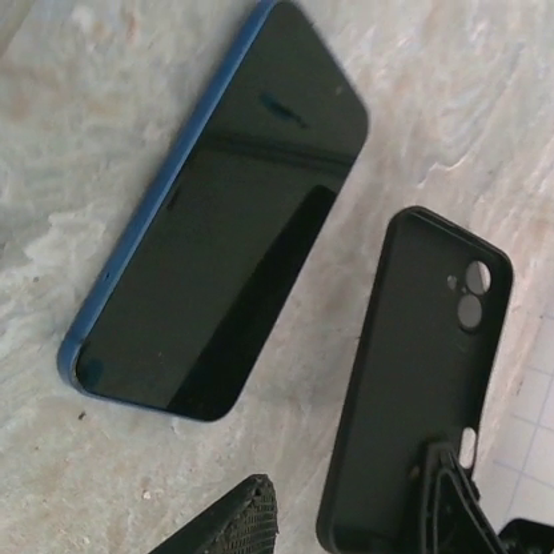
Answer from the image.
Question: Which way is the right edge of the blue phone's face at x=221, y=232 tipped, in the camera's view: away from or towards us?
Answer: away

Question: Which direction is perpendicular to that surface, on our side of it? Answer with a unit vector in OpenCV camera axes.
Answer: [0.69, 0.23, -0.68]

